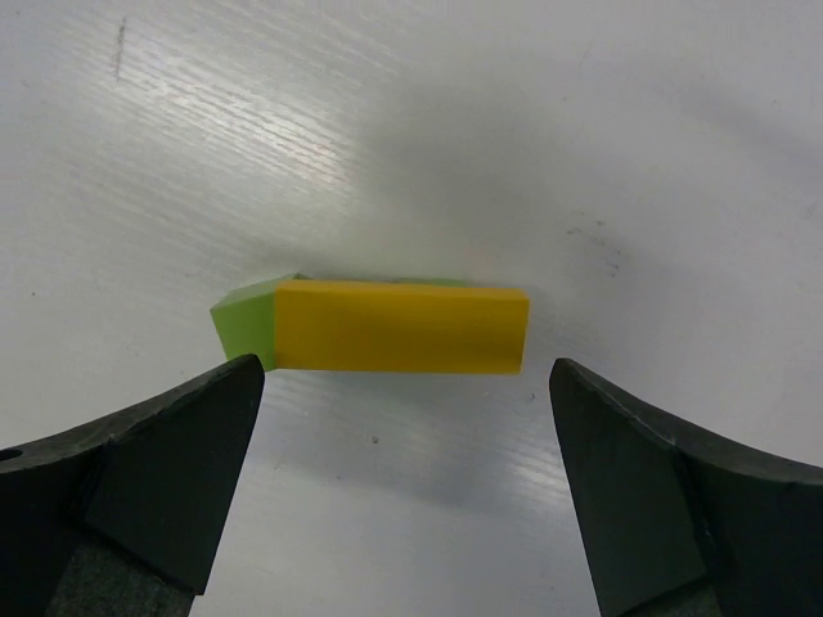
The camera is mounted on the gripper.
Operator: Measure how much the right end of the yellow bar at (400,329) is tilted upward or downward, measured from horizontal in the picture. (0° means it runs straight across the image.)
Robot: 3° downward.
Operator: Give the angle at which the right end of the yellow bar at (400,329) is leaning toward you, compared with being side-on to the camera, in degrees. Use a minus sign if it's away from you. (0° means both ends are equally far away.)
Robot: -2
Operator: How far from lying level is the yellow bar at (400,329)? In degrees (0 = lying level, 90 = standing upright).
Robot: 0°.
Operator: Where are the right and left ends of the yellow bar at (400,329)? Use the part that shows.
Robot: (526,335) and (272,324)
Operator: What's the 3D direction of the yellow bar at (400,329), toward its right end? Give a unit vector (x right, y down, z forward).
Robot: (1.00, 0.05, 0.06)
